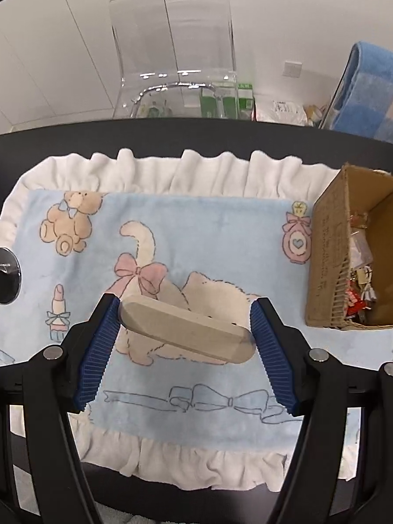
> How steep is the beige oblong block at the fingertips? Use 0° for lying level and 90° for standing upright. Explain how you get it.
Ends: right (254, 352); left (118, 306)
Axis, left to right (right, down, forward): [0.94, 0.33, 0.03]
Up: [-0.08, -0.25, -0.96]
Result: 11°.
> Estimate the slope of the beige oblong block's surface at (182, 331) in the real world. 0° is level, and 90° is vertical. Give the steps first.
Normal (right, down, forward): [0.01, 0.08, -1.00]
Up: [-0.08, -0.25, -0.96]
Result: 20°.
